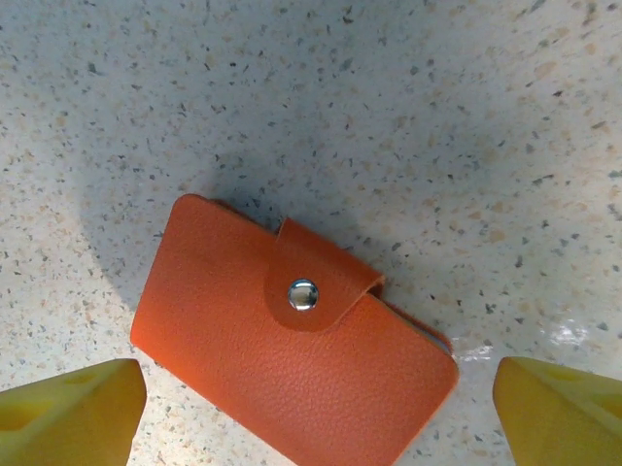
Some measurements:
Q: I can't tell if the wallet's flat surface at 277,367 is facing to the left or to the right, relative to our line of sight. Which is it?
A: Left
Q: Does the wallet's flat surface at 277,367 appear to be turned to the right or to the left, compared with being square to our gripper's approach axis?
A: Left
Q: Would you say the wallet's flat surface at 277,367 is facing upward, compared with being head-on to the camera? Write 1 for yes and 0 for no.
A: 0
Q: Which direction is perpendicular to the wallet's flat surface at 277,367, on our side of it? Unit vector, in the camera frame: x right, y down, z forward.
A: [-0.31, 0.23, -0.92]
